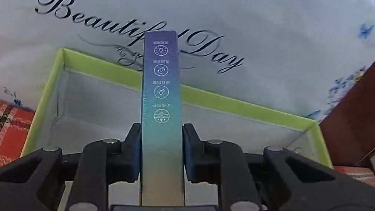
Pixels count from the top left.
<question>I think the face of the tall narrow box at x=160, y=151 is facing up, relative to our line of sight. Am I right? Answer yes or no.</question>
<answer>Yes.</answer>
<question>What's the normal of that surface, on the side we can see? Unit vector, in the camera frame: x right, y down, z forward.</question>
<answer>x=0.09, y=-0.48, z=-0.87</answer>
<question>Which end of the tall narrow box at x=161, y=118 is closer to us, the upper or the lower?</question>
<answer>Lower.</answer>
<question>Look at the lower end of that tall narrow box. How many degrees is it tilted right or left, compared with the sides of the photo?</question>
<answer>0°.</answer>
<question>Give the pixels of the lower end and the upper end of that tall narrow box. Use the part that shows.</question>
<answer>x=162, y=206 and x=161, y=30</answer>
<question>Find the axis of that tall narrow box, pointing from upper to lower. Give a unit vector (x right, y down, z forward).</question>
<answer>x=0.05, y=0.89, z=-0.46</answer>
